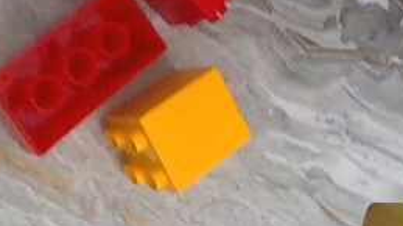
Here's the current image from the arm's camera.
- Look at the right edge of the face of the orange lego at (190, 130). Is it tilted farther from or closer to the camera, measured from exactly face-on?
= Farther.
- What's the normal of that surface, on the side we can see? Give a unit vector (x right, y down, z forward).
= x=0.51, y=0.02, z=-0.86
